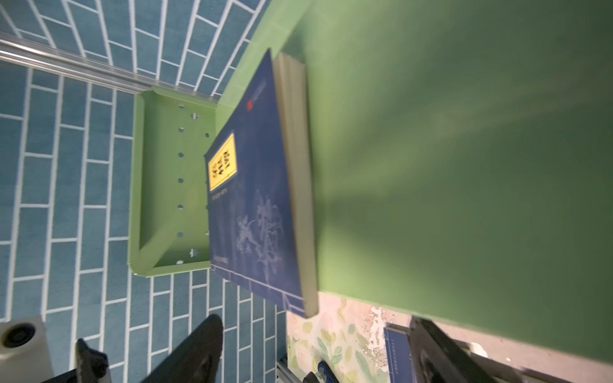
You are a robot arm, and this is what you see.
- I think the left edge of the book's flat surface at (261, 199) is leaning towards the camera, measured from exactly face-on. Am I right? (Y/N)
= N
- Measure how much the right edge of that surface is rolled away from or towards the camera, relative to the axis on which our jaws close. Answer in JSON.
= {"direction": "towards", "degrees": 53}
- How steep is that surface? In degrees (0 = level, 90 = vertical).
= 4°.
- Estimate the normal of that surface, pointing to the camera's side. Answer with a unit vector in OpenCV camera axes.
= (-0.80, 0.02, -0.59)
